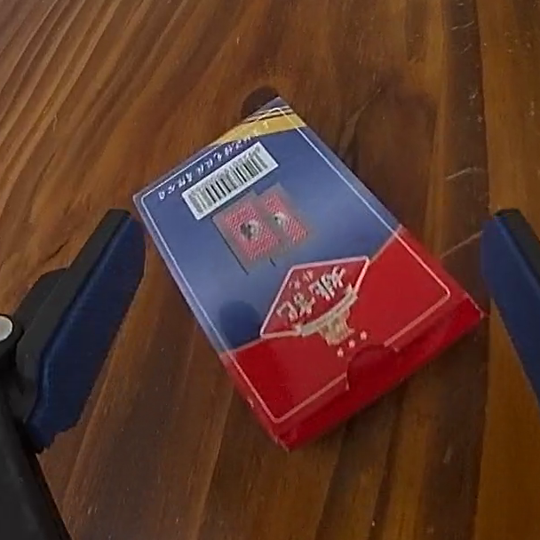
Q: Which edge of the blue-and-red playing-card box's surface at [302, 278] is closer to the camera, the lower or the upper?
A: lower
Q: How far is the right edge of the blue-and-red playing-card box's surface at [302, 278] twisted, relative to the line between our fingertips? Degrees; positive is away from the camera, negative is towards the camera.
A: -12
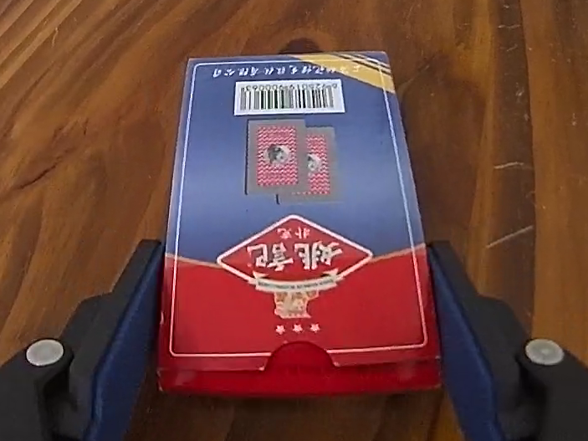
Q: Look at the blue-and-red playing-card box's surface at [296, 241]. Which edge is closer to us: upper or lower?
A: lower
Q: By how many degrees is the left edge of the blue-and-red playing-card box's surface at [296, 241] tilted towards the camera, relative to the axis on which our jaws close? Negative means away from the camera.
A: -1
